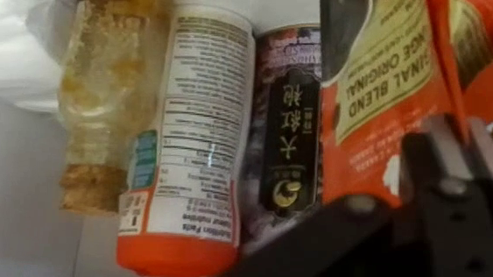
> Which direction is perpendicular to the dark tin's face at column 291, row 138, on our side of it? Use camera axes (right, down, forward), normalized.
x=-0.41, y=-0.23, z=-0.88
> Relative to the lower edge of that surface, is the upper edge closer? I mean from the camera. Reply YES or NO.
NO
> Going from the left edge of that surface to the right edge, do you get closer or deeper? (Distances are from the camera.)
Closer.
